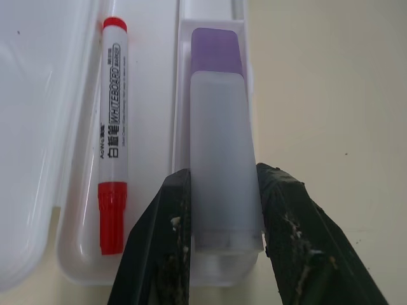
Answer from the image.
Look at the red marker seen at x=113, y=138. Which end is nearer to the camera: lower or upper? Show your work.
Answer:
Ends: upper x=117, y=17; lower x=111, y=254
Axis, lower to upper (right, down, forward): x=-0.07, y=-0.97, z=0.25
Result: lower
